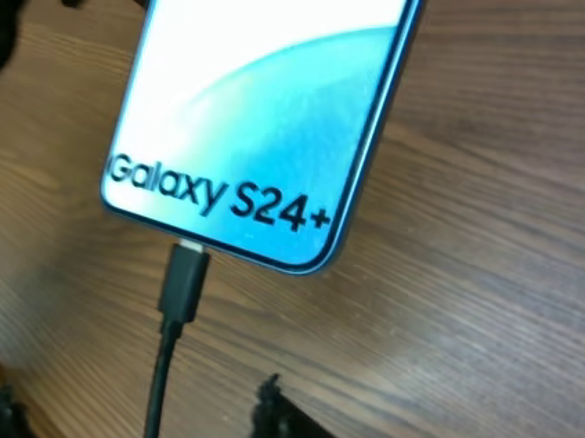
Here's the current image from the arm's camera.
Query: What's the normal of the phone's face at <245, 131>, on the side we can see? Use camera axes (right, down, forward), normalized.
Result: x=-0.13, y=-0.13, z=-0.98
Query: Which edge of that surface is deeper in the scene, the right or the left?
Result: Left.
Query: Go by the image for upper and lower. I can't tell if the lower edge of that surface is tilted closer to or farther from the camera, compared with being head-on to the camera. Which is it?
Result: Closer.
